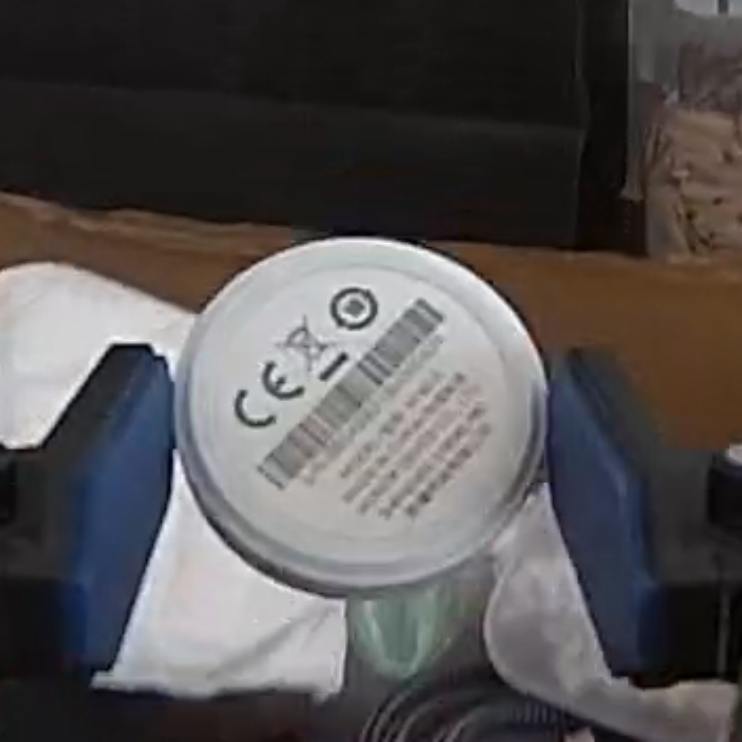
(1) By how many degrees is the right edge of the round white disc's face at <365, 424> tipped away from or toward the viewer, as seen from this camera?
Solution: 6° toward
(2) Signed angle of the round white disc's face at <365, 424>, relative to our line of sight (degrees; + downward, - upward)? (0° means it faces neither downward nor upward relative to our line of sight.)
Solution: -24
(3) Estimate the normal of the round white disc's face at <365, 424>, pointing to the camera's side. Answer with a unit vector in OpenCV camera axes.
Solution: x=-0.10, y=-0.44, z=-0.89
